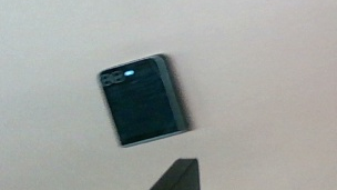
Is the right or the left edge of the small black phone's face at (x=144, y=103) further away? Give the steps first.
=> Normal (right, down, forward): [-0.48, 0.27, -0.83]
Result: left
